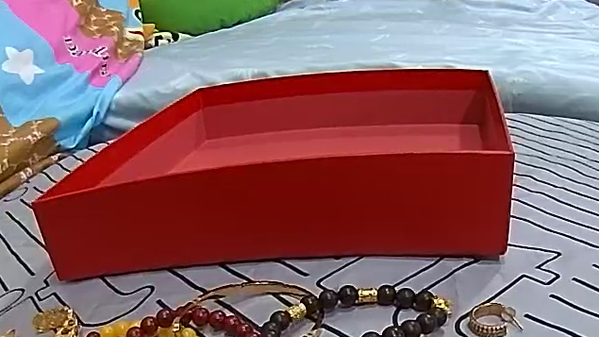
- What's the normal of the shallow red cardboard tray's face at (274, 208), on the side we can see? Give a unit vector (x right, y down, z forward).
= x=-0.21, y=0.36, z=-0.91
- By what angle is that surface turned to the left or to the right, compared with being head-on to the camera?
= To the left by 15°
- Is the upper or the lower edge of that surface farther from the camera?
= The lower edge
